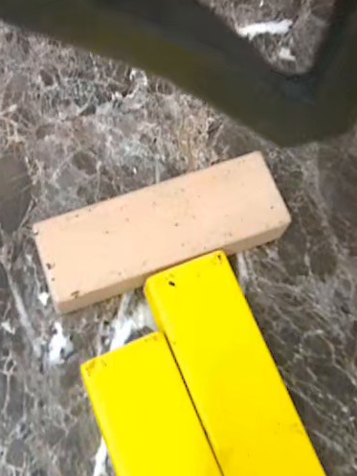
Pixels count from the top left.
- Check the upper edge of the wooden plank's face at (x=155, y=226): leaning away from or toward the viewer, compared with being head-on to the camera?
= away from the viewer
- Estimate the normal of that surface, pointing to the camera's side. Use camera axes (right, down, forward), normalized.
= [0.14, -0.38, -0.92]
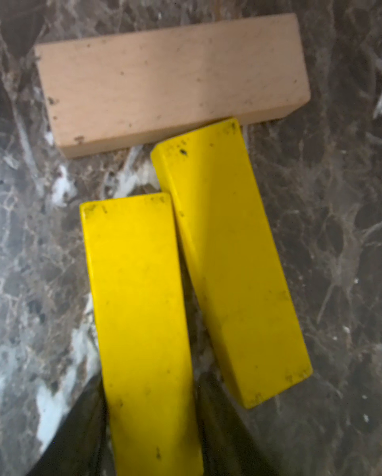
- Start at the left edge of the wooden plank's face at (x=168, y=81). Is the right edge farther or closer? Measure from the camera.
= farther
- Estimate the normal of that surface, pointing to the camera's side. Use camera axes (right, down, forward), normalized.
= [0.32, 0.02, -0.95]
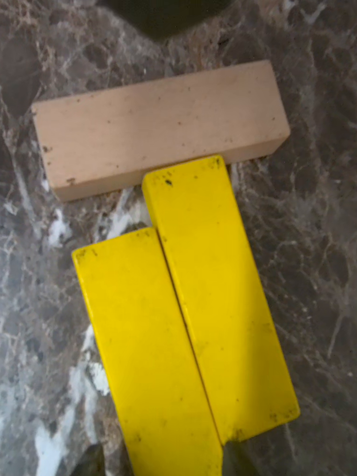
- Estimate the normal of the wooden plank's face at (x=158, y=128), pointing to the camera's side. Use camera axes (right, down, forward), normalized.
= [0.18, -0.21, -0.96]
